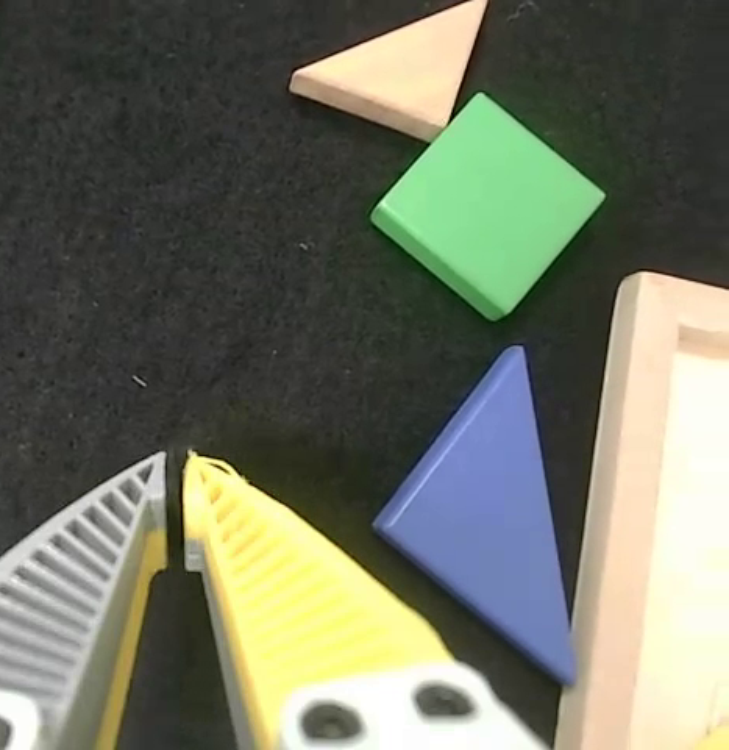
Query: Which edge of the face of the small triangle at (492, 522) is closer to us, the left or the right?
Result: The left edge
